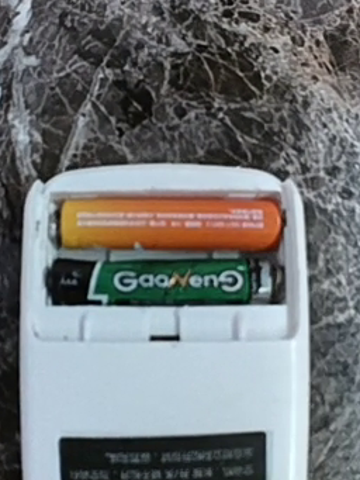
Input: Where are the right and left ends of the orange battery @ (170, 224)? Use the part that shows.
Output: (282, 227) and (59, 224)
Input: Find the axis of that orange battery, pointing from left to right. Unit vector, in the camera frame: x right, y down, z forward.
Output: x=1.00, y=0.01, z=0.05
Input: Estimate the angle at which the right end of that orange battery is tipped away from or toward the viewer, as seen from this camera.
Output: away by 2 degrees
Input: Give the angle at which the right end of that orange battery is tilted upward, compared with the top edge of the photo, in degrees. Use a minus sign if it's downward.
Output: -1
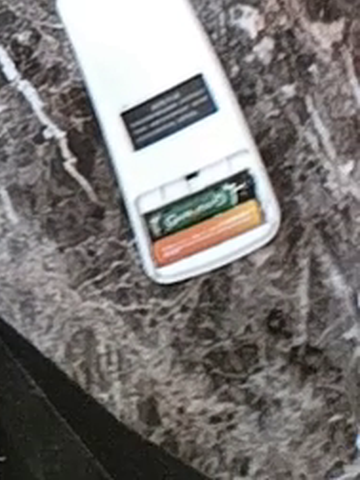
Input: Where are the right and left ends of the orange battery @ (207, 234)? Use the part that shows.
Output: (261, 210) and (153, 256)
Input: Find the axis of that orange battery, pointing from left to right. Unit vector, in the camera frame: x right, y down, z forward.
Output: x=0.94, y=-0.34, z=0.01
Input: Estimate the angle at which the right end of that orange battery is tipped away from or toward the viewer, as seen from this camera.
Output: away by 3 degrees
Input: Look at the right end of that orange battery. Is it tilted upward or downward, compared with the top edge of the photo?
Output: up
